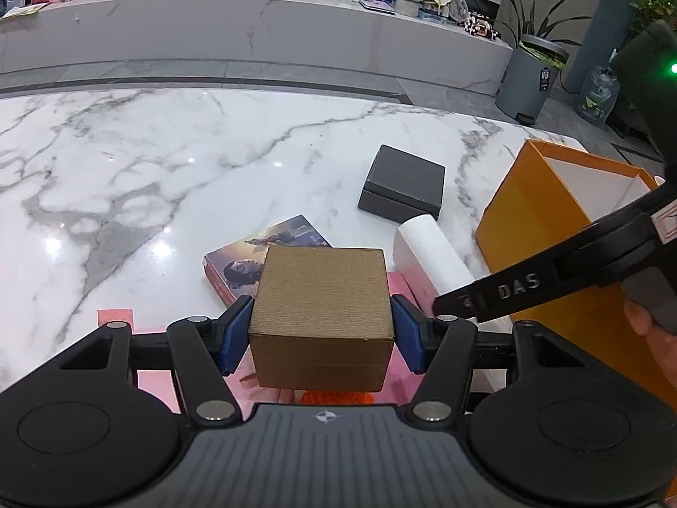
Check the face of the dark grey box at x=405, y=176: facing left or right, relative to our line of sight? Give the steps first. Normal (right, down, forward): [0.19, -0.63, -0.75]
Result: Right
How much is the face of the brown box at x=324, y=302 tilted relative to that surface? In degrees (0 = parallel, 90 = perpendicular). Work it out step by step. Normal (right, down, forward): [0.02, -0.74, -0.67]
Other normal: [0.19, -0.63, -0.75]
Result: 13 deg
